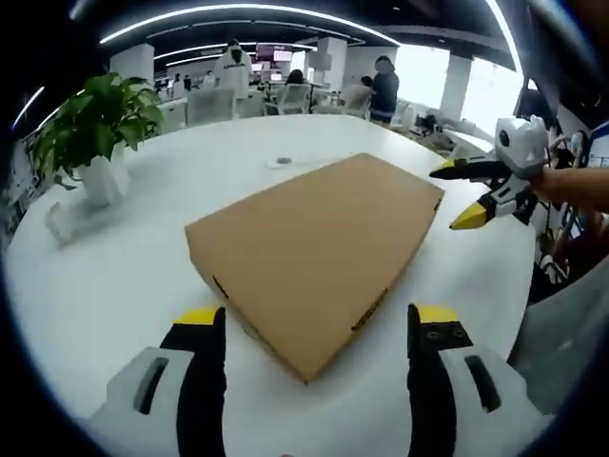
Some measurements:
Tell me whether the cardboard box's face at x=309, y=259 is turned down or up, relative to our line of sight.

Up

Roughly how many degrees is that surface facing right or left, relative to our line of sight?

6° right

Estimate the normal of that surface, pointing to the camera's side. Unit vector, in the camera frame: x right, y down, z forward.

[0.06, -0.72, -0.69]

